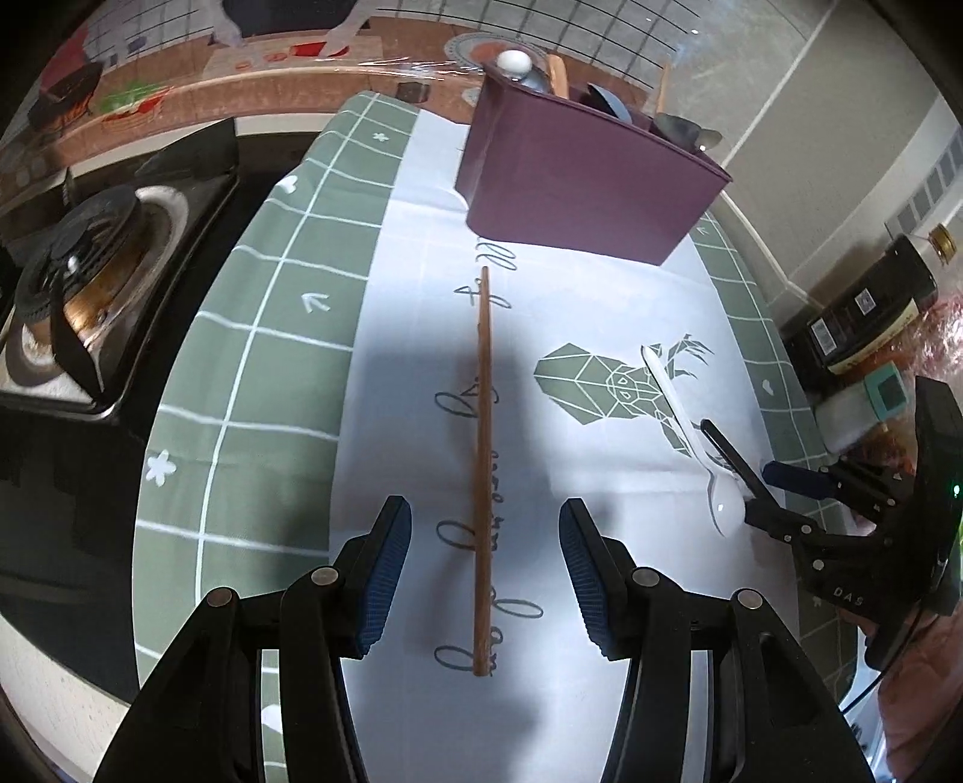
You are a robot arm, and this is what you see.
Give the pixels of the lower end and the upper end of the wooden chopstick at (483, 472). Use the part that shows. (481, 676) and (485, 266)
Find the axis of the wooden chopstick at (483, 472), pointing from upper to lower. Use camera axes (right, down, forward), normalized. x=-0.01, y=0.87, z=-0.50
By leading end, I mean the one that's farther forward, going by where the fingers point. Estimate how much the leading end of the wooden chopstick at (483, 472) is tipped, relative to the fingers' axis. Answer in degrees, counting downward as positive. -47
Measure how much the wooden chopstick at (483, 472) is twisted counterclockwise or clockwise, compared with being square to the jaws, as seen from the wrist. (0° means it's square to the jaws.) CW by 1°
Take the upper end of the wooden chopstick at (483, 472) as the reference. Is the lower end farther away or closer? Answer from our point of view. closer
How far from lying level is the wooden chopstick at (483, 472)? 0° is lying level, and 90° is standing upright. 1°
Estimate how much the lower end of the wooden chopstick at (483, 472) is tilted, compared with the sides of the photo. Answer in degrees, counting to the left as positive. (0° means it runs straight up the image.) 0
